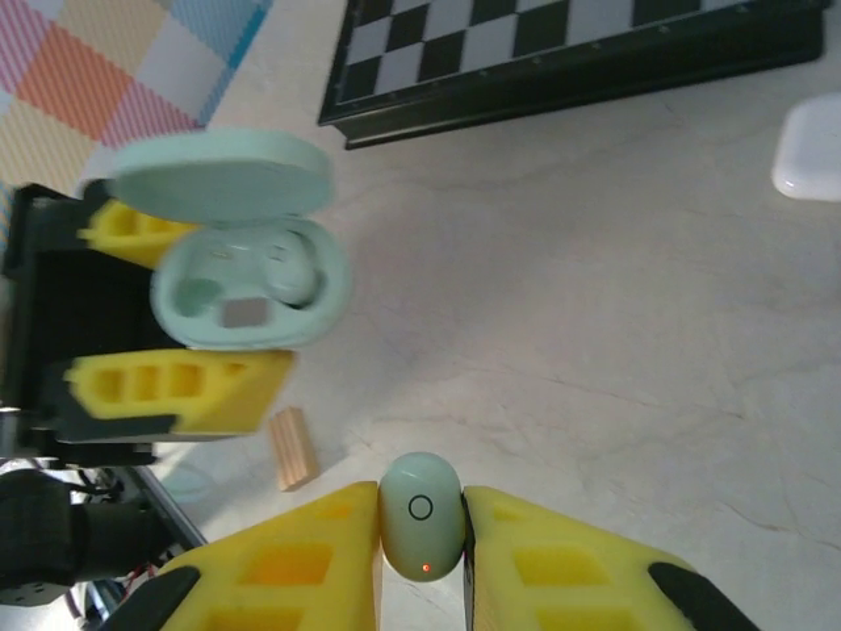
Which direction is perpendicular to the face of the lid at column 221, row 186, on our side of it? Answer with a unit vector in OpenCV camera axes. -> (0.05, 0.97, -0.23)
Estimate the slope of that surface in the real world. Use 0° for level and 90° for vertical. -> 84°
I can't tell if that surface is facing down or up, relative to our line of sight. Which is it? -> down
